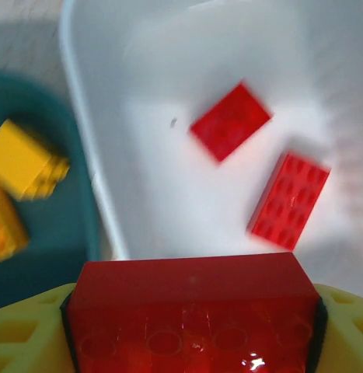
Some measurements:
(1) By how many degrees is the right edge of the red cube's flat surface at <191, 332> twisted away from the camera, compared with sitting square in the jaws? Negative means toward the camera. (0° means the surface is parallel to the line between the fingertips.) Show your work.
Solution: Normal (right, down, forward): (0.01, 0.20, -0.98)
Line between the fingertips: (1.00, -0.01, -0.04)
Result: 3
